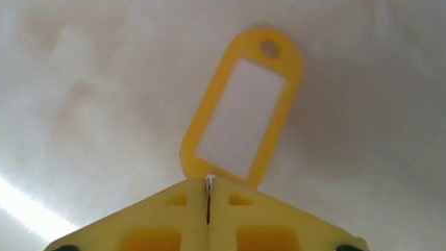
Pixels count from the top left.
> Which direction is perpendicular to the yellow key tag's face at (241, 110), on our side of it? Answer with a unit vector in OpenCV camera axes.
(0.01, 0.25, -0.97)
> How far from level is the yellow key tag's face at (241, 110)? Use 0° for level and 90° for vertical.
0 deg
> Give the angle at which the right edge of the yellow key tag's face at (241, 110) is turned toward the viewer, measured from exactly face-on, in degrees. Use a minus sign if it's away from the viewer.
-3
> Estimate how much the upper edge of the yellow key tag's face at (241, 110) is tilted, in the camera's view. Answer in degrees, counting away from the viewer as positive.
-13
